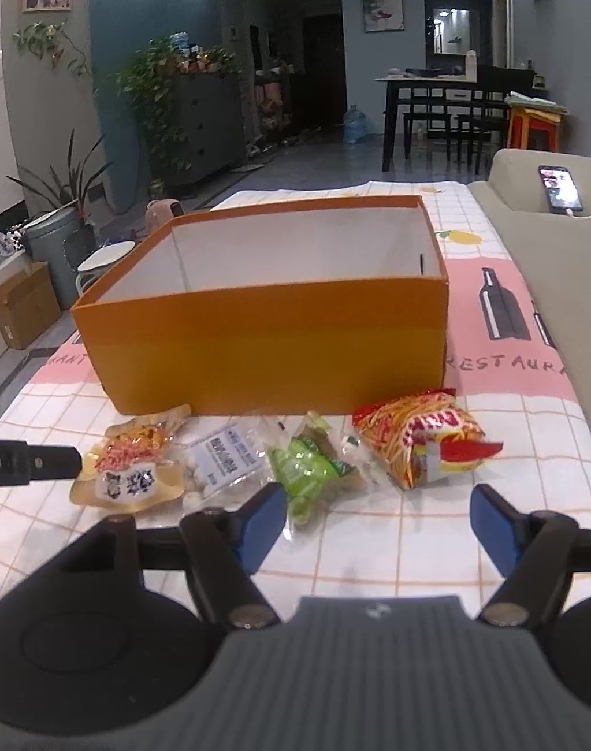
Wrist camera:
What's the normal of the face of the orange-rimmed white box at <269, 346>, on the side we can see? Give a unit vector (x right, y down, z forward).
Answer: [-0.16, 0.62, -0.77]
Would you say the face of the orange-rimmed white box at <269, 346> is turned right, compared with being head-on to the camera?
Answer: no
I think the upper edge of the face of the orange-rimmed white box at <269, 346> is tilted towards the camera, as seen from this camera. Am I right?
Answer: yes
